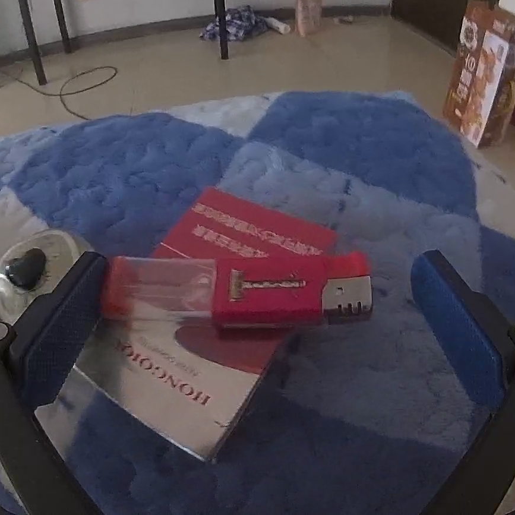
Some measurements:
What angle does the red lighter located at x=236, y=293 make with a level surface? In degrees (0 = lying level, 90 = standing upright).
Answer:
6°.
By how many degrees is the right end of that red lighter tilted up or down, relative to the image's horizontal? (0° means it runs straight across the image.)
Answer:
Down by 1°.
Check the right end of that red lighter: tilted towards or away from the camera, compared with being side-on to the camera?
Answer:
Towards the camera.
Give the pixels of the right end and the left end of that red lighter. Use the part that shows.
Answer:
x=371, y=290 and x=101, y=283
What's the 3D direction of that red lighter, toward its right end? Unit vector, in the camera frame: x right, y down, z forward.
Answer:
x=0.98, y=-0.01, z=-0.18
